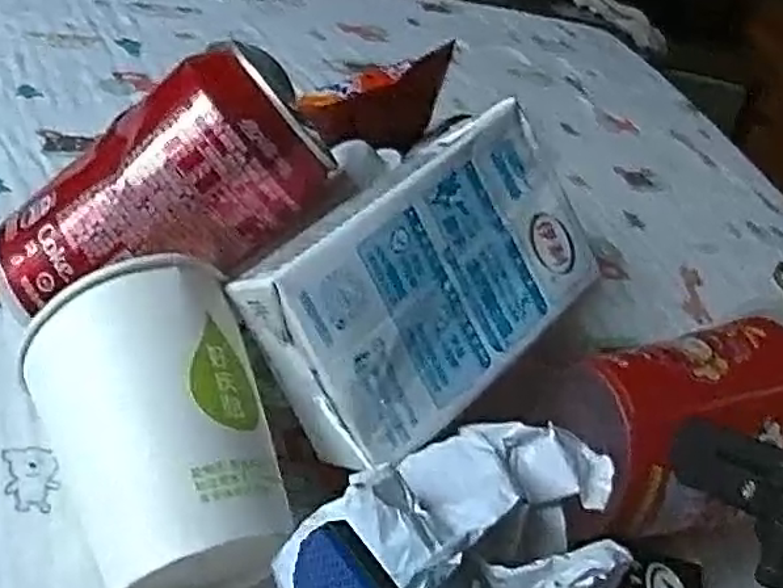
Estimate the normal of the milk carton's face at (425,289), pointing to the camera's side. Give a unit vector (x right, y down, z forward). (0.52, -0.06, -0.85)
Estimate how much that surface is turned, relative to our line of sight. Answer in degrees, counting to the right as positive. 34
